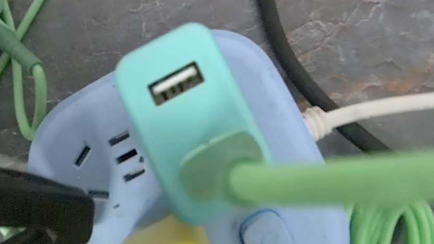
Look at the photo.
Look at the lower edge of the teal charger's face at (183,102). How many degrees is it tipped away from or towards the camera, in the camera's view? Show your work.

Normal (right, down, forward): [0.06, -0.05, -1.00]
Result: 6 degrees towards the camera

